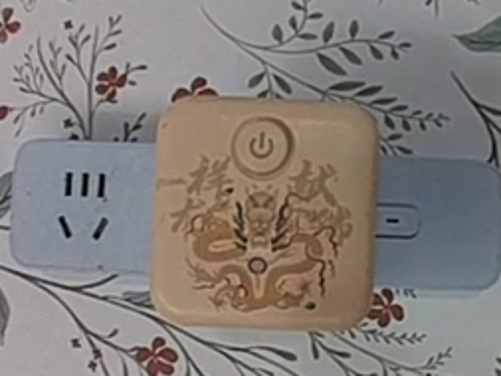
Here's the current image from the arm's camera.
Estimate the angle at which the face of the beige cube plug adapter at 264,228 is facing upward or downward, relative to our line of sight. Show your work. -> Normal (right, down, forward): (-0.14, -0.06, -0.99)
Result: 0 deg
